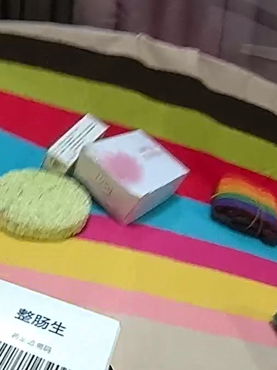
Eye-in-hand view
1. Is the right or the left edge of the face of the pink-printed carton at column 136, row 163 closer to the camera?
left
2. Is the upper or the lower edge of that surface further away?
upper
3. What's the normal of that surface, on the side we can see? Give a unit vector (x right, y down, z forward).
[0.42, -0.70, -0.58]
